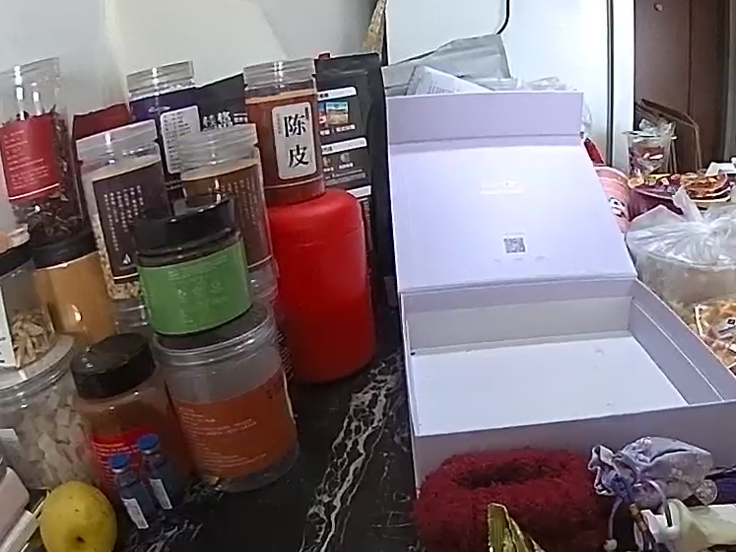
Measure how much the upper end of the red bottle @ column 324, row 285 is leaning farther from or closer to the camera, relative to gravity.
3° farther from the camera
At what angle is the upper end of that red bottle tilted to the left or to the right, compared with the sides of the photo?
6° to the left
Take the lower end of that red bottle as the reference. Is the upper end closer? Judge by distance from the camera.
Yes
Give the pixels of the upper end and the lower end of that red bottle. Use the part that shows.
column 315, row 191 and column 336, row 380
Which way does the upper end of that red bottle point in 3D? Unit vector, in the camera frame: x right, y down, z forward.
[-0.08, -0.96, -0.28]
